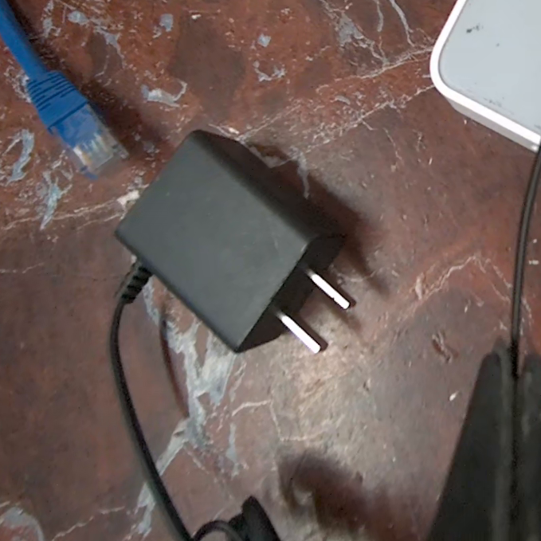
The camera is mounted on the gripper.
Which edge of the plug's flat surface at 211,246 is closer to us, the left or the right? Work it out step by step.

Normal (right, down, forward): [-0.45, 0.02, -0.90]
Result: Right.

